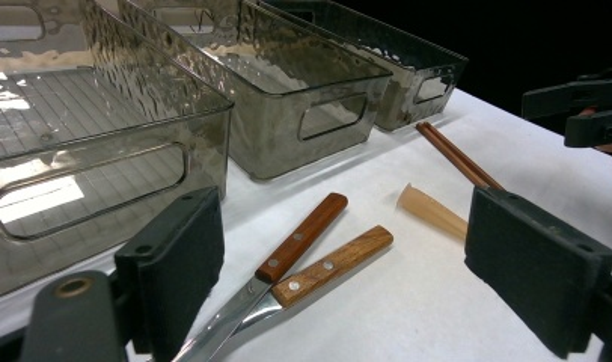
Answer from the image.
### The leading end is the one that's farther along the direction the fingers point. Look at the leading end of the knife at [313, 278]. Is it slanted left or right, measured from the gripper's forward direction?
Right

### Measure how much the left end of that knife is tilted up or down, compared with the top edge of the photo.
Down by 32°

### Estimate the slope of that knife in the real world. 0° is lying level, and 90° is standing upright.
1°

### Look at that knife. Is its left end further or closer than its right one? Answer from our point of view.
Closer

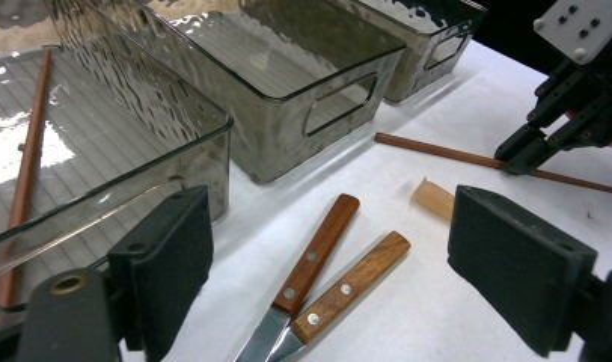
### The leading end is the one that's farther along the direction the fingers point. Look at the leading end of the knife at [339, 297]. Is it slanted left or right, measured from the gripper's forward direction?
Right

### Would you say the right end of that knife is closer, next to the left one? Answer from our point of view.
No

